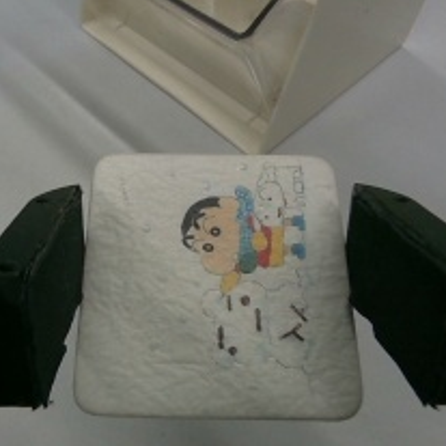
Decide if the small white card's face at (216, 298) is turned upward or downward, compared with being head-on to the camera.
Upward
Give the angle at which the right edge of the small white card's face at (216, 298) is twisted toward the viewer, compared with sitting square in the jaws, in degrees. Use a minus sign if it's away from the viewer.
3
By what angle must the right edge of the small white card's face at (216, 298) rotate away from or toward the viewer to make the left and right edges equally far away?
Turn it 2° toward the viewer
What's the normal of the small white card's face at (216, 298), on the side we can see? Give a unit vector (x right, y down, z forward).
(0.05, -0.32, -0.94)
